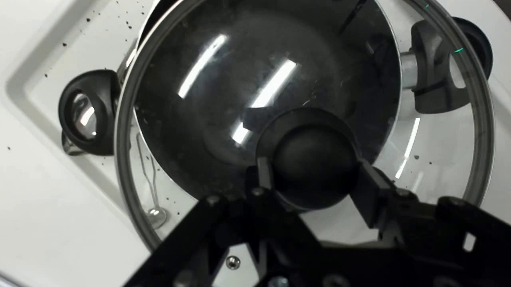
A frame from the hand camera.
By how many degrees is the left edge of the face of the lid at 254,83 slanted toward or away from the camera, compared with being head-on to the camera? 0 deg.
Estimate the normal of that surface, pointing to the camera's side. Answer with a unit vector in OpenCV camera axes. x=0.00, y=0.16, z=-0.99
